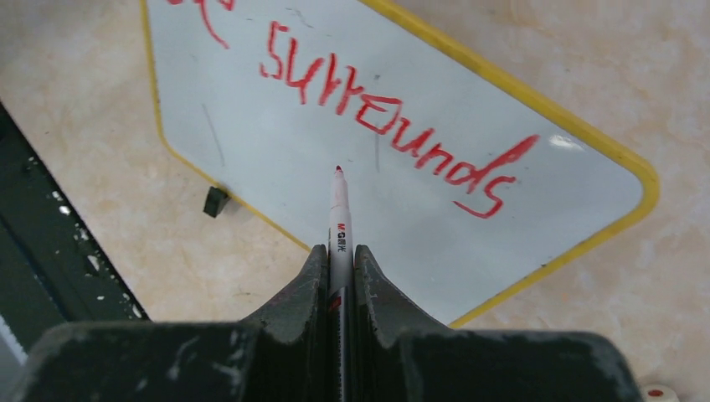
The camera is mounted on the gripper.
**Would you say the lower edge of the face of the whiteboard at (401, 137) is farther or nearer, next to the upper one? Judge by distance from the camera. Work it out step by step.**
Normal (right, down, forward): (-0.46, 0.59, -0.67)
Result: Farther

